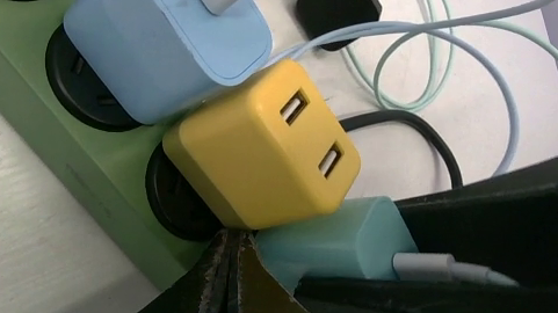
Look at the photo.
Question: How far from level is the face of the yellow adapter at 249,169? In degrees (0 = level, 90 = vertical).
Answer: 79°

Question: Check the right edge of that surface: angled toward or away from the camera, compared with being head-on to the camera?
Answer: Toward

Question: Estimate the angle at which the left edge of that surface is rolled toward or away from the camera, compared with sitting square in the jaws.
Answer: Away by 25°

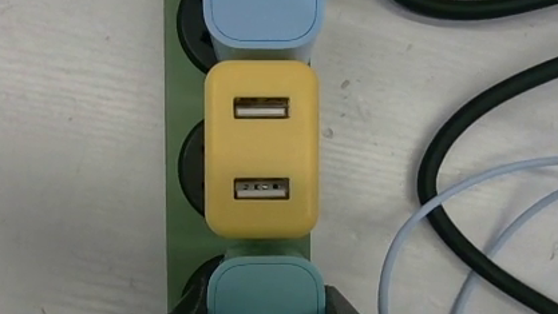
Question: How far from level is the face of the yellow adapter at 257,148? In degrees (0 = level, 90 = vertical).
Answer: 4°

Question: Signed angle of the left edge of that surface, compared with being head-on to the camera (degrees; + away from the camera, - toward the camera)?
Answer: 2

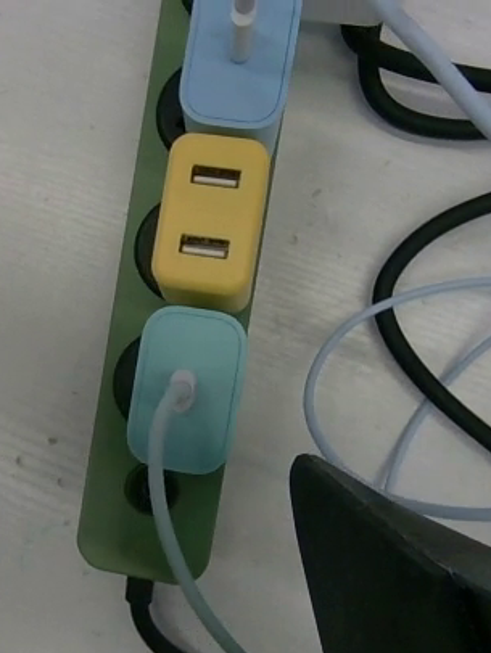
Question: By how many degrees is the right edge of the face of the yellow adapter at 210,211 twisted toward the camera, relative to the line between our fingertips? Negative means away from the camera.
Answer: 8

